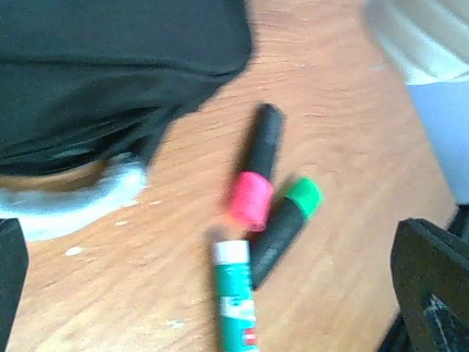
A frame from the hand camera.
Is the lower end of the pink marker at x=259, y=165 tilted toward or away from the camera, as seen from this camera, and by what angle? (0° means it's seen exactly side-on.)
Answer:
37 deg toward the camera
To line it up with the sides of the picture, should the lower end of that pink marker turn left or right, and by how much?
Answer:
turn it 14 deg right
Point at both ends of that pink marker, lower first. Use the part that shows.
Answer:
x=244, y=228 and x=274, y=105
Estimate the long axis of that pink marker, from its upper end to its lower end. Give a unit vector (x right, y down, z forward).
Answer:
x=-0.24, y=0.80, z=-0.55
